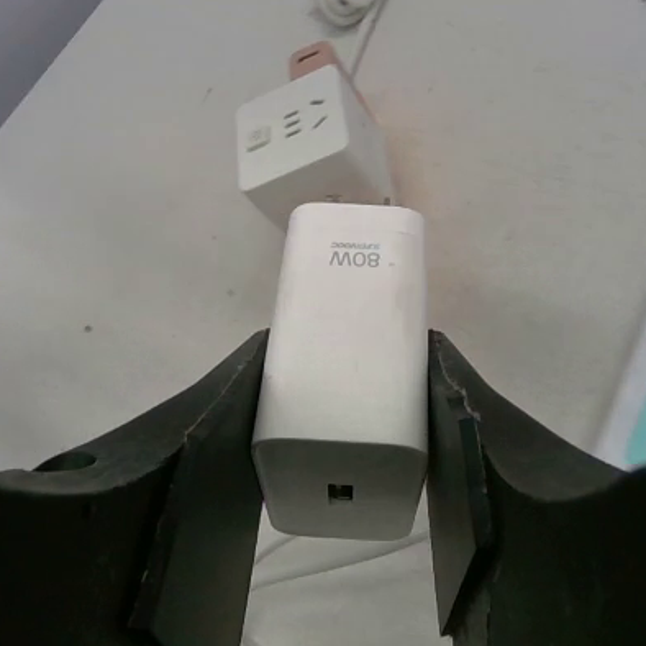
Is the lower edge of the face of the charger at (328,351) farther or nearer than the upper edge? nearer
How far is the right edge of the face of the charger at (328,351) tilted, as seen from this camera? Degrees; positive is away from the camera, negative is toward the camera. -3
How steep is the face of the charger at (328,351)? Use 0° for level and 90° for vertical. 21 degrees
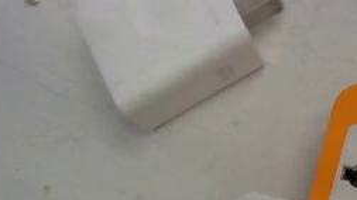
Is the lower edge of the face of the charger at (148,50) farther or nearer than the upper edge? nearer
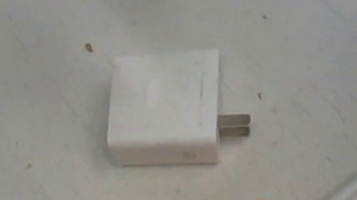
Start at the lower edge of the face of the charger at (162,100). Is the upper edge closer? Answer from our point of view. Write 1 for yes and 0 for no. 0
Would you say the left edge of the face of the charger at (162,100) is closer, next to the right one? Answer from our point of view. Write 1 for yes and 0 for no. 0
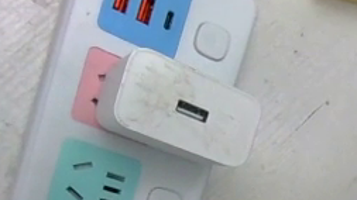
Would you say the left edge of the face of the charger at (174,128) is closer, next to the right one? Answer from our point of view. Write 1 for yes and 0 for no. 1
